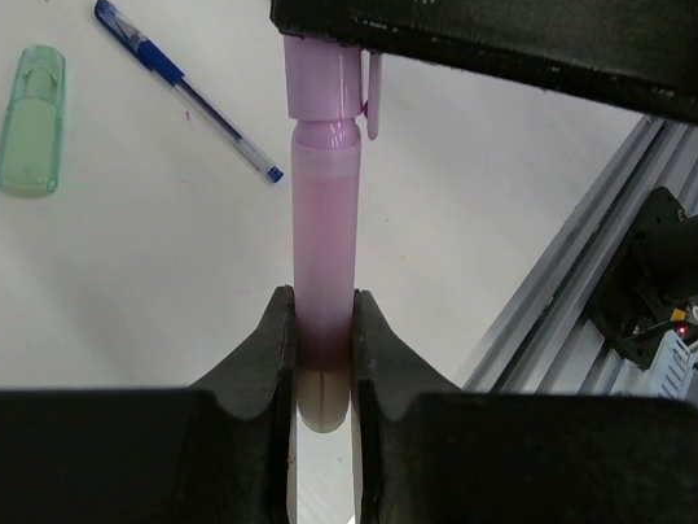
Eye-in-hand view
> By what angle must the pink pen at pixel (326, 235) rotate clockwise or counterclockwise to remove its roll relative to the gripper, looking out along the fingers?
turn it counterclockwise by 1 deg
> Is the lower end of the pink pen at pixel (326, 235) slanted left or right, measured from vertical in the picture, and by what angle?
left by 1 deg
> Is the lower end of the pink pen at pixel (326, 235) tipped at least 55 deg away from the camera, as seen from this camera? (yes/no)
no
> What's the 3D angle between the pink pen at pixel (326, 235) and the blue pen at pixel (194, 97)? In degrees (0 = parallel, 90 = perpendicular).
49 deg
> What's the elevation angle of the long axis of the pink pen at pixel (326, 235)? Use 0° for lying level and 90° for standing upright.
43 deg
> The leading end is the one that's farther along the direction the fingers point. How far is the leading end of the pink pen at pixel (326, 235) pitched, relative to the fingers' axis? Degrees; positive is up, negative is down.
67
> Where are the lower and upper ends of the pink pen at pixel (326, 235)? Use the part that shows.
(322, 431) and (330, 37)
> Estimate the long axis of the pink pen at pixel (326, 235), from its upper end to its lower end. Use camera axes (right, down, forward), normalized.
(-0.04, 0.87, 0.49)
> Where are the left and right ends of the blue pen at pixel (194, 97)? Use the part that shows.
(95, 2) and (279, 179)
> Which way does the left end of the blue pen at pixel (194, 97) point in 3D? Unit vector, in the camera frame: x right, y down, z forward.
(-0.71, -0.67, -0.20)
